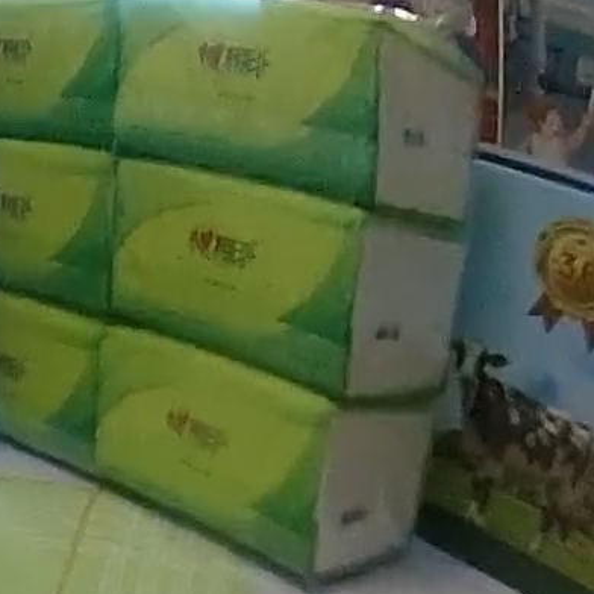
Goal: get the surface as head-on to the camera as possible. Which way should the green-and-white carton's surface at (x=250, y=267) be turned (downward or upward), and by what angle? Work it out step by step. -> Normal (right, down, forward): (-0.56, 0.01, -0.83)
Result: 0°
